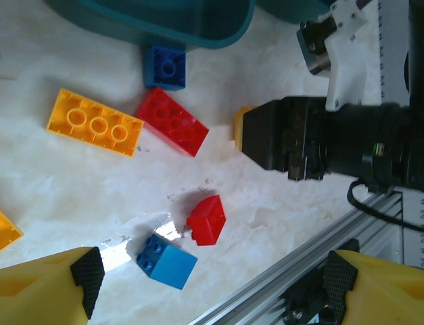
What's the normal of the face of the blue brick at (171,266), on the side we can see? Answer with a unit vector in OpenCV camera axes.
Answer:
x=0.57, y=0.06, z=-0.82
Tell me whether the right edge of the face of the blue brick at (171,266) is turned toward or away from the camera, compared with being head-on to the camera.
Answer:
Away
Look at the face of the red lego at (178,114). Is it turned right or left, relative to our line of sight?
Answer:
Right
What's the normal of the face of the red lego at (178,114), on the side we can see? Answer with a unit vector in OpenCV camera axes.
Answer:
x=0.50, y=0.14, z=-0.85
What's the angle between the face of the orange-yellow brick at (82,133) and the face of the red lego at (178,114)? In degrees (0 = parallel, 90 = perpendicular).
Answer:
8 degrees
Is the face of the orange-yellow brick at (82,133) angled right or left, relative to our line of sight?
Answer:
Right
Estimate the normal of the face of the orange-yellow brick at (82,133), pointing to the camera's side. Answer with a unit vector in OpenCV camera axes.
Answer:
x=0.58, y=0.04, z=-0.81
